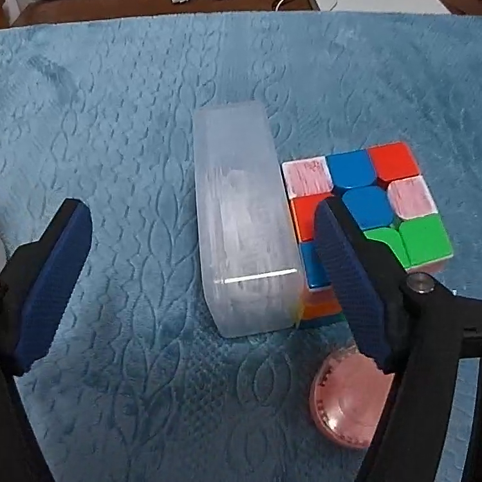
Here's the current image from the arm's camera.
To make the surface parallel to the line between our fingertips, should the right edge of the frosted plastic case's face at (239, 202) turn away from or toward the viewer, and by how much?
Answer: turn it away from the viewer by 5°
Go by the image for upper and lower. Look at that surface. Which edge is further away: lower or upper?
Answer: upper
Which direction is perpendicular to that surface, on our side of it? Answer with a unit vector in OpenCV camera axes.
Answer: x=-0.01, y=-0.44, z=-0.90
